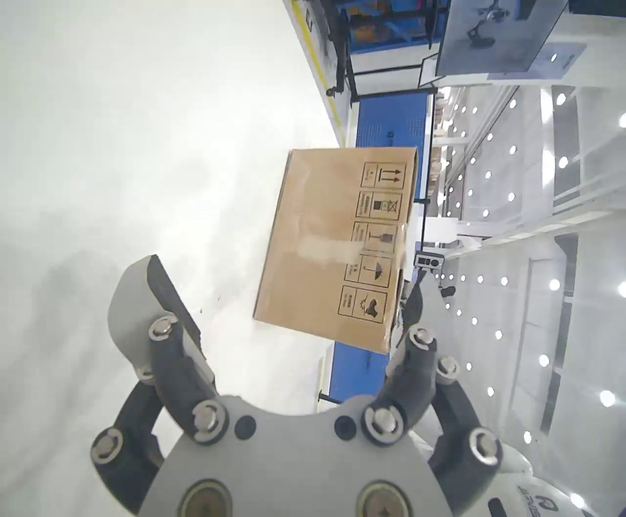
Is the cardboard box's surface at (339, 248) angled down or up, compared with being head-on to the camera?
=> up
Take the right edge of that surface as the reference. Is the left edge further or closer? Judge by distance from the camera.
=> further
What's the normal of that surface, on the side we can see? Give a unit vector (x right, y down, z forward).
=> [-0.25, -0.19, -0.95]
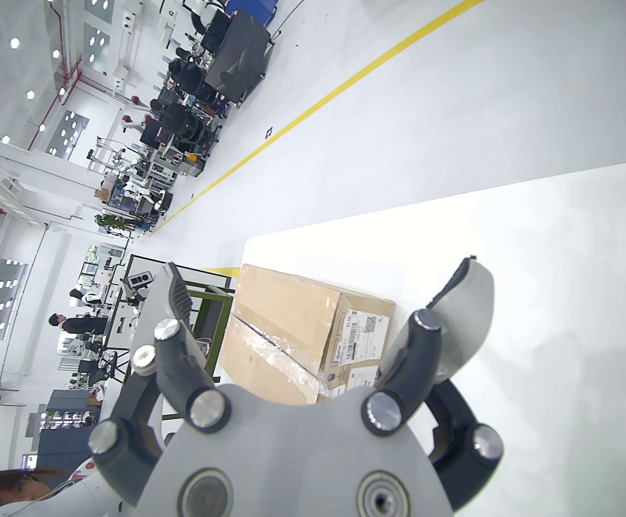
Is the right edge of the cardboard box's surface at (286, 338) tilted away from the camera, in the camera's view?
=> nope
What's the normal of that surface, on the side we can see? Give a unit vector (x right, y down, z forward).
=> [-0.72, -0.20, -0.67]
